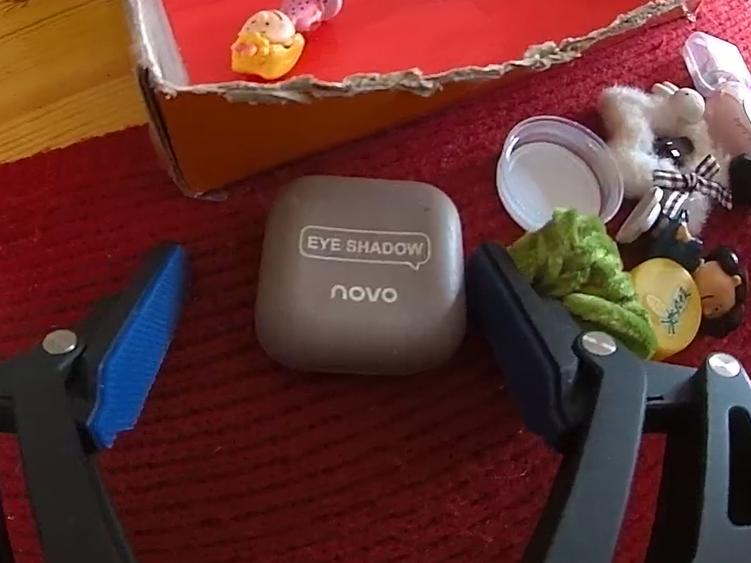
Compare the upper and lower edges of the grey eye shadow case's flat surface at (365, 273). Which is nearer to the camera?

the lower edge

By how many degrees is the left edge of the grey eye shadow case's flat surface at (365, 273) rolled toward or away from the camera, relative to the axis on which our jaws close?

away from the camera by 1 deg

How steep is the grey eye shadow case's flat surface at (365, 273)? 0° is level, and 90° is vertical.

3 deg

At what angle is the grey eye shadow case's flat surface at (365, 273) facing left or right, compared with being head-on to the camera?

right by 4 deg

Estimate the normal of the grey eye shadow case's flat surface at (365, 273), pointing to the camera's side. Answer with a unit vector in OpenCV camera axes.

[0.09, -0.29, -0.95]

